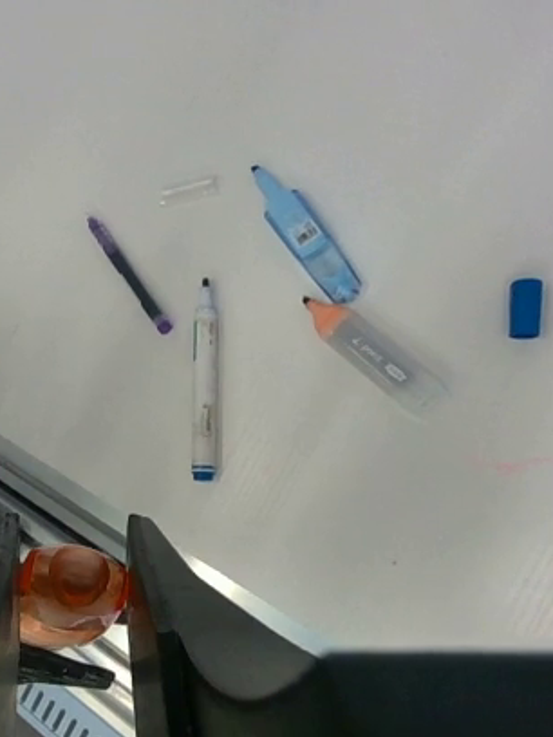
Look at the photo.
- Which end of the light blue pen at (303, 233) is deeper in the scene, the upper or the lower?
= Upper.
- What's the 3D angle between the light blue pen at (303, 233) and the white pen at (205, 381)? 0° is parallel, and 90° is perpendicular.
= 31 degrees.
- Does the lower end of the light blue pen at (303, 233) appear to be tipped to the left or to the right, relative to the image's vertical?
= Right.
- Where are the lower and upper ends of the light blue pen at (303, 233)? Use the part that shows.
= (352, 300) and (253, 166)
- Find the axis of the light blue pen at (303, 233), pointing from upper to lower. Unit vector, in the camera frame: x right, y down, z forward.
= (0.51, 0.80, -0.32)
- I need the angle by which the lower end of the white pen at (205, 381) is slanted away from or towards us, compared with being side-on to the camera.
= Towards by 13 degrees.
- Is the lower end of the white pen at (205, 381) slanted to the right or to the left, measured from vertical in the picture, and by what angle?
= Left by 1 degree.
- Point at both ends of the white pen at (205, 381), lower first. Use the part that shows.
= (202, 481) and (207, 279)
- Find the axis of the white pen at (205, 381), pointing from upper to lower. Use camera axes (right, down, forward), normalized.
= (0.00, 0.97, -0.24)
